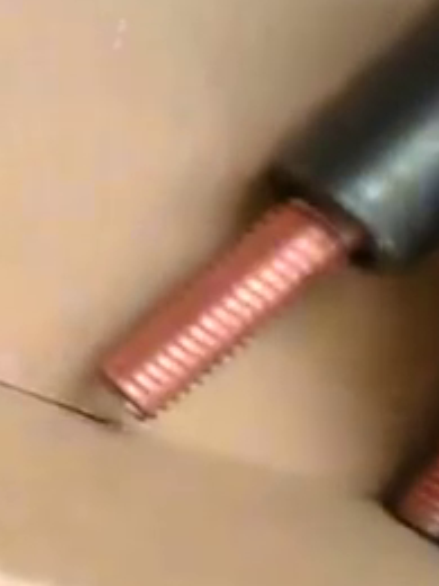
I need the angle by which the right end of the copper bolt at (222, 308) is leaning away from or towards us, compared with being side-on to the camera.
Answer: 5 deg away from us
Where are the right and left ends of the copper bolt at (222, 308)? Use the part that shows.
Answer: (336, 208) and (117, 399)
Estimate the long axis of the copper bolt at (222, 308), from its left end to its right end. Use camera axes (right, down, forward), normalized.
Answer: [0.72, -0.69, 0.10]
